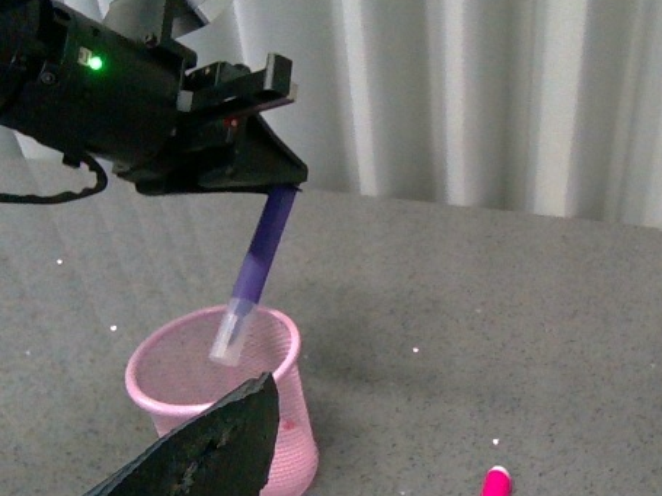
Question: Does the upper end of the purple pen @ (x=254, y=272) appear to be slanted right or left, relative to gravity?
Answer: right

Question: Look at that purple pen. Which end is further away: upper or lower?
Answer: lower

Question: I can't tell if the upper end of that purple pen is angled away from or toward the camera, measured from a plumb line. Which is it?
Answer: away

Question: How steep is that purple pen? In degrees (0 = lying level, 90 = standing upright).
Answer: 54°

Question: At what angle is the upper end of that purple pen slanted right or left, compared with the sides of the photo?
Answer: 21° right

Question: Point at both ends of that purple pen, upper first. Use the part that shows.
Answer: (x=288, y=185) and (x=219, y=363)

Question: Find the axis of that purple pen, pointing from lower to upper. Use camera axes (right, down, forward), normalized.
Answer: x=0.36, y=-0.93, z=-0.08

